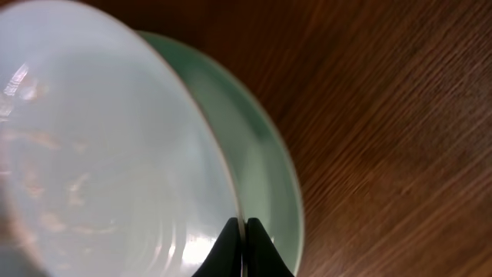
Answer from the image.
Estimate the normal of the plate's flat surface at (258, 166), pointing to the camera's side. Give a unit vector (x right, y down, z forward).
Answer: x=-0.15, y=0.14, z=-0.98
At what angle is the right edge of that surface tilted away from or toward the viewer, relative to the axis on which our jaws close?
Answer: Toward by 9°
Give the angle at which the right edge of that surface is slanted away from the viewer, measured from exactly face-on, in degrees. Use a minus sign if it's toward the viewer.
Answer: -6
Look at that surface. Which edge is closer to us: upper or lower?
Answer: Upper
